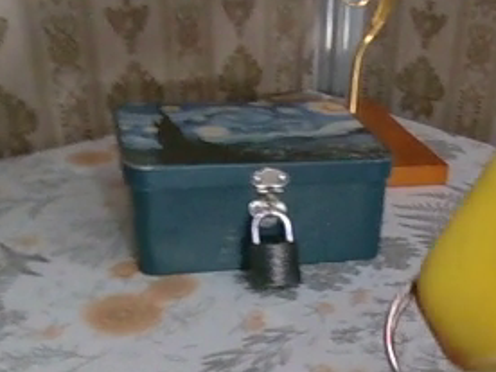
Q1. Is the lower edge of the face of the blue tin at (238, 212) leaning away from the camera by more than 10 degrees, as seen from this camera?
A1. Yes.

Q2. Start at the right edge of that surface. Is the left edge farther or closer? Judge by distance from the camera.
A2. Closer.

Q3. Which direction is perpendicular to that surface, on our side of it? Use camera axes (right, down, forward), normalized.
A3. (0.19, 0.40, -0.90)

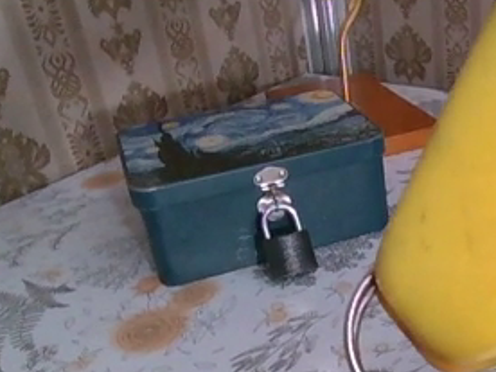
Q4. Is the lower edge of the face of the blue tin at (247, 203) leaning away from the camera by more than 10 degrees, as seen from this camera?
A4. Yes.

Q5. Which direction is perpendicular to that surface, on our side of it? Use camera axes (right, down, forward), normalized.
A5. (0.22, 0.40, -0.89)

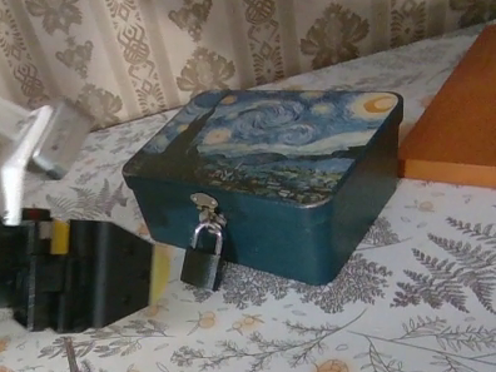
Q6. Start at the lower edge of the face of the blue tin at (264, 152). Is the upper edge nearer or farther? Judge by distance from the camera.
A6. Farther.

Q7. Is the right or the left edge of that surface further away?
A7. Left.

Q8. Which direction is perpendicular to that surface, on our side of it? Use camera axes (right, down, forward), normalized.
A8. (-0.18, -0.79, -0.58)

